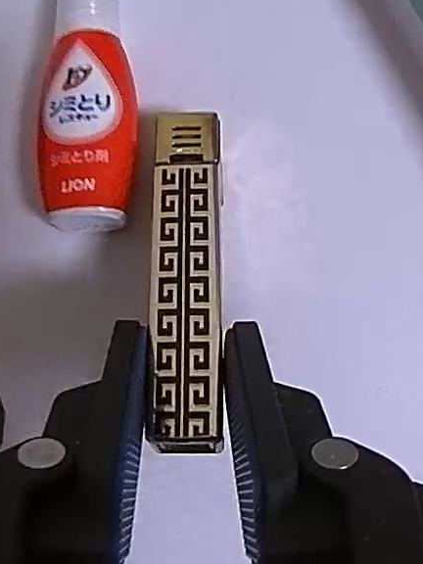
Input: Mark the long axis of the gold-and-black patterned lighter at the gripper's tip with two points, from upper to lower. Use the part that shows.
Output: (186, 112) and (185, 452)
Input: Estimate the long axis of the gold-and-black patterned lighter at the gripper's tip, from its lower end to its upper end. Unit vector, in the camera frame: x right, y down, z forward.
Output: x=-0.01, y=-0.98, z=0.18
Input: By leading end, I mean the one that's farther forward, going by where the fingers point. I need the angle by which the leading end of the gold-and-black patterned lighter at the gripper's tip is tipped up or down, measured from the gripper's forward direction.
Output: up by 55°
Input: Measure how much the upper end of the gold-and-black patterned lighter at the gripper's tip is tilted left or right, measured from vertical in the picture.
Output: 0°
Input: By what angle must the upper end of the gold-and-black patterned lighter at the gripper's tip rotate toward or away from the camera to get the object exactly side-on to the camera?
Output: turn it toward the camera by 11°
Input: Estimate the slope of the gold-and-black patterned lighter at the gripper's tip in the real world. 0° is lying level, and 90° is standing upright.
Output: 2°
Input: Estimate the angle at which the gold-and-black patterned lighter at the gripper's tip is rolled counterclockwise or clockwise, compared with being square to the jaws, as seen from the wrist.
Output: 0°
